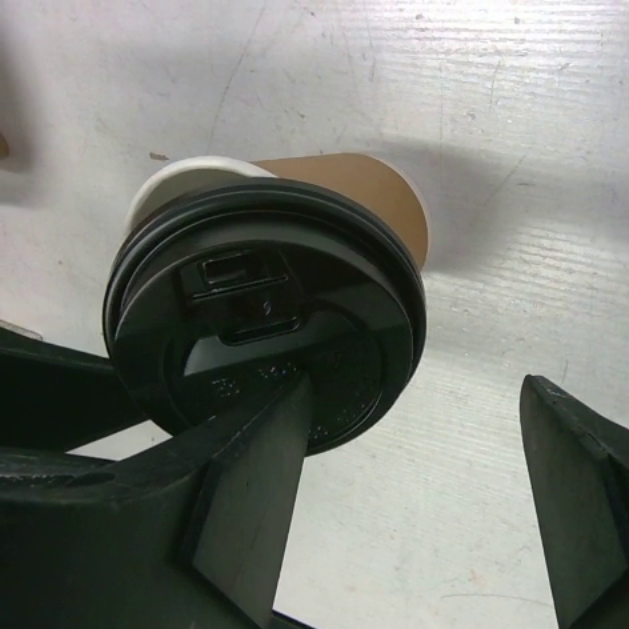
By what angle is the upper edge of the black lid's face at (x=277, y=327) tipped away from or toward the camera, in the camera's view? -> 33° toward
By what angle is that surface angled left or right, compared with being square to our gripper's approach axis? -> 6° right
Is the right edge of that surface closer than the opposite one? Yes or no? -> yes
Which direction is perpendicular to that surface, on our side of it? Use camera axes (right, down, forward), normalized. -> x=-0.08, y=0.52, z=-0.85
